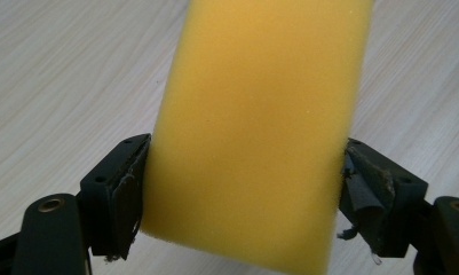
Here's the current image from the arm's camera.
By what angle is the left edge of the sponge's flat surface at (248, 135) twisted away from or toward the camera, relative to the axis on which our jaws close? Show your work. Normal (right, down, forward): x=-0.04, y=-0.08, z=-1.00
Line between the fingertips: x=1.00, y=0.00, z=0.05
Result: 5 deg away
